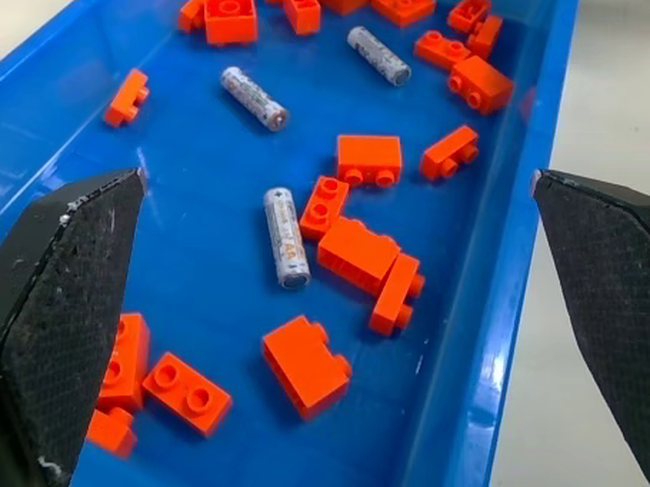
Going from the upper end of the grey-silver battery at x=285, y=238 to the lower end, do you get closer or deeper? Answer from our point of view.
Closer.
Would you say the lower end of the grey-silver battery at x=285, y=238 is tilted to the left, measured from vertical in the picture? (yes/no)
No.
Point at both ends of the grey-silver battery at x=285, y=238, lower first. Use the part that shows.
x=297, y=289 and x=274, y=188
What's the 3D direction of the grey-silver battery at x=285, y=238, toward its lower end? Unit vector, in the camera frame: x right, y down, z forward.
x=0.23, y=0.84, z=-0.50
